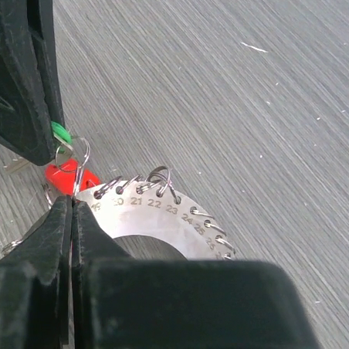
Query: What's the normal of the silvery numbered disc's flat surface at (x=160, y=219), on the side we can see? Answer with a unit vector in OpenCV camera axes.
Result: x=0.50, y=0.02, z=-0.87
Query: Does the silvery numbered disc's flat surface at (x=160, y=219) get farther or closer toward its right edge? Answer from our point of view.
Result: farther
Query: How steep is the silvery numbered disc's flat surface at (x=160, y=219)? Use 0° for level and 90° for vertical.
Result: 27 degrees
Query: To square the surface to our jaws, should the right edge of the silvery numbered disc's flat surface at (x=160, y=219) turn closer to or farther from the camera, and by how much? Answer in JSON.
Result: {"turn": "closer", "degrees": 14}
